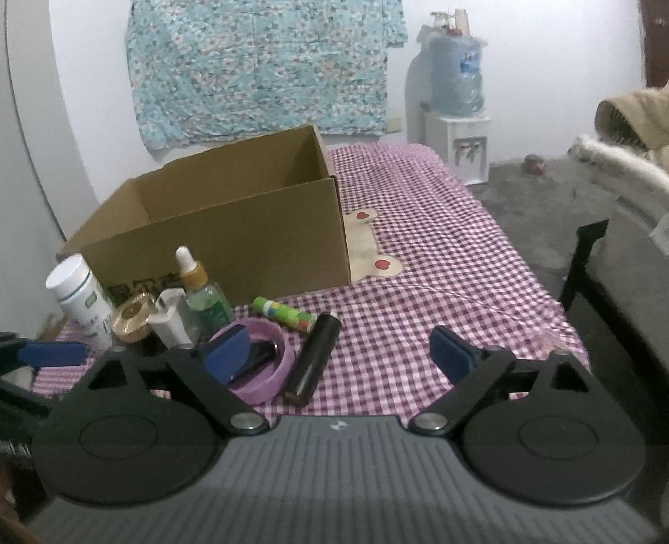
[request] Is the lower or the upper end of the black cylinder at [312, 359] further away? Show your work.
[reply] Ends: upper [333, 314]; lower [291, 404]
Axis, lower to upper (right, down, forward): [0.34, -0.67, 0.66]
Result: Upper
